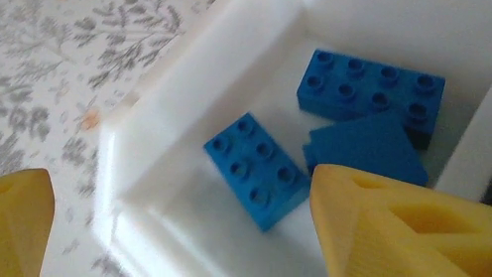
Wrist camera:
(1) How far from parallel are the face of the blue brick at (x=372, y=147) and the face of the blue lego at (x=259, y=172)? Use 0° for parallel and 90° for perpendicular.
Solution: 5 degrees.
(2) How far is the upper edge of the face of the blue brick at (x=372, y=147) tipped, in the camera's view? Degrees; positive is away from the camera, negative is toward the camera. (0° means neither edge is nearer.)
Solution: 24
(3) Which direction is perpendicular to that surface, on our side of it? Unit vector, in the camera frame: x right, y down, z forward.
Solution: [-0.17, -0.42, -0.89]
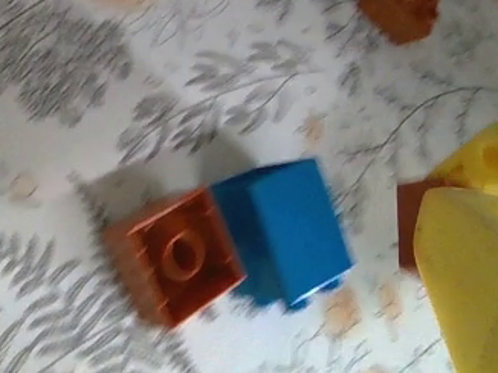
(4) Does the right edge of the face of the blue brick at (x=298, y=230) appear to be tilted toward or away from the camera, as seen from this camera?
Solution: Away from the camera.
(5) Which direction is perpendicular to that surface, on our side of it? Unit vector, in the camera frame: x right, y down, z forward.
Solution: [0.61, -0.09, -0.79]
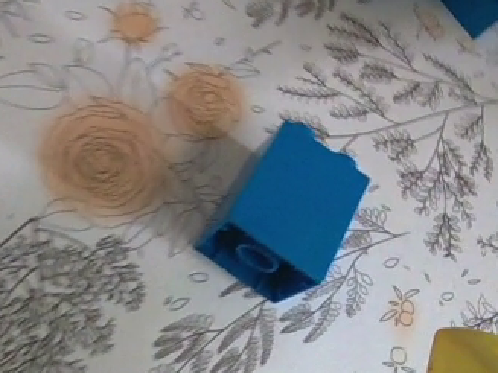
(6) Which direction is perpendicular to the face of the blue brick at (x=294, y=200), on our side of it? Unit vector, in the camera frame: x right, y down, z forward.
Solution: [0.36, -0.35, -0.86]
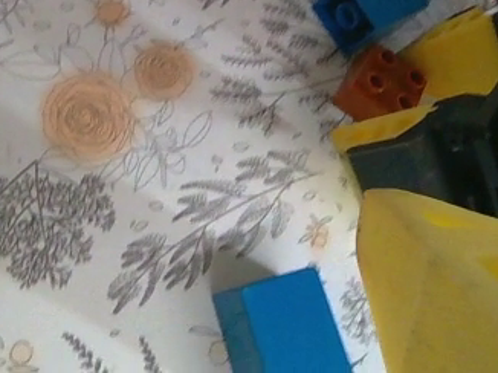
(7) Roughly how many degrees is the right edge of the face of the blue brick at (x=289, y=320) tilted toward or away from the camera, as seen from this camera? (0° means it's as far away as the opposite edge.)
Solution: 25 degrees away from the camera.
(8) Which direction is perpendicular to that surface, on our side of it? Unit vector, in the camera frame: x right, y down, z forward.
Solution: [0.38, -0.26, -0.89]
